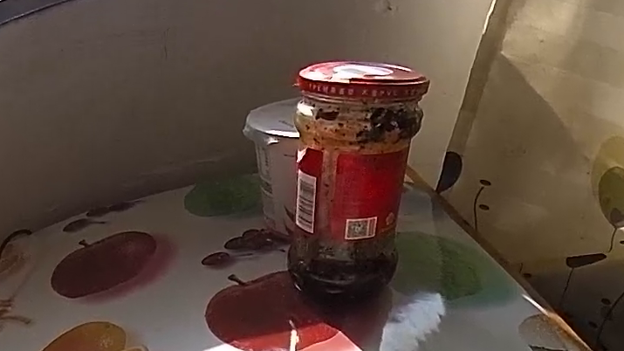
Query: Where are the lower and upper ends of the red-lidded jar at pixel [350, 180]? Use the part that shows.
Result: [336, 301] and [370, 62]
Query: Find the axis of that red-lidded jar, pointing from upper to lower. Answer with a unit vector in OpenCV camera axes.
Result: (-0.05, 0.93, 0.36)
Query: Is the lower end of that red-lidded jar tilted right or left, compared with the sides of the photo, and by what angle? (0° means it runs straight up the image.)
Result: 8° left.
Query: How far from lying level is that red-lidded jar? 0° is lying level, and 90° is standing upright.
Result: 88°.
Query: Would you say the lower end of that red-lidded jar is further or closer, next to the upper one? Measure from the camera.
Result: Further.
